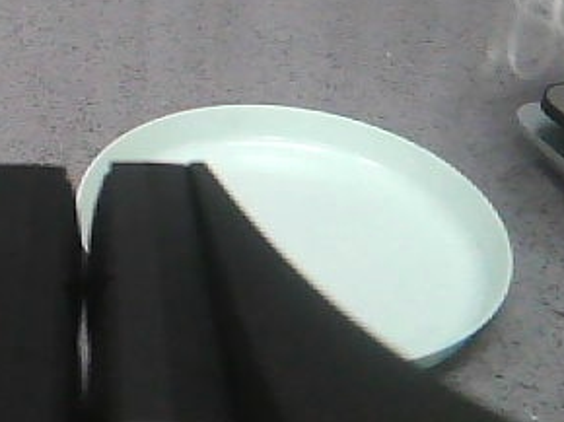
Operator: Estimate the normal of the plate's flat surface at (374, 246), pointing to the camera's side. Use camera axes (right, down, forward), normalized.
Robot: (0.07, -0.81, -0.58)
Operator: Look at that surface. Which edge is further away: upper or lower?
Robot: The upper edge
